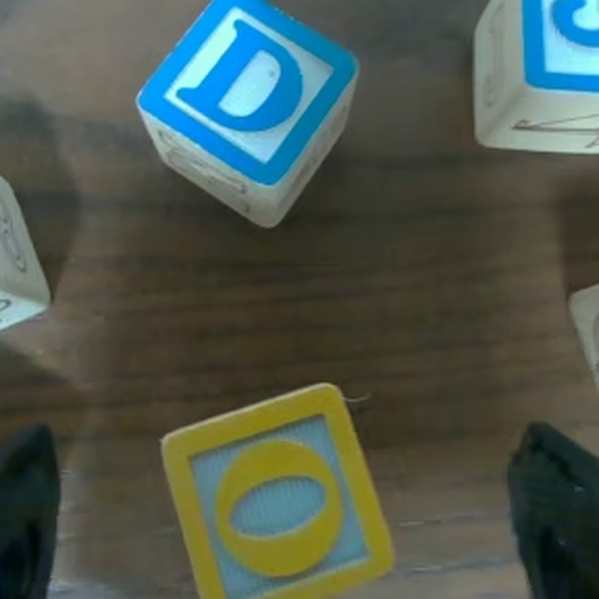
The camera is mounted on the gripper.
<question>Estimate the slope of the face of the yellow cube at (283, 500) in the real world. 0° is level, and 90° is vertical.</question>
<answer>0°</answer>
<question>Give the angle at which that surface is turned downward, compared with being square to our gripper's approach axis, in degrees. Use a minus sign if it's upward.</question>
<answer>-40</answer>
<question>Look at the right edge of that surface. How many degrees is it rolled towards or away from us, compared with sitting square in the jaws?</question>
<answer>0°</answer>
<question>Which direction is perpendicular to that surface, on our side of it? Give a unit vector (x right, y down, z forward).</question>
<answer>(0.03, -0.14, -0.99)</answer>
